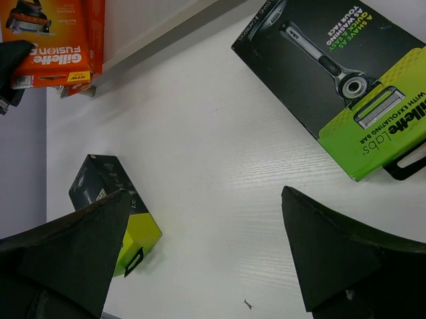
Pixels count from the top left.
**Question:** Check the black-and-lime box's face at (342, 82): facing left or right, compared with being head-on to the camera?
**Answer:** left

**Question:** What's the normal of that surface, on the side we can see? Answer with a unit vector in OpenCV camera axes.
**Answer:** [-0.59, -0.06, -0.81]

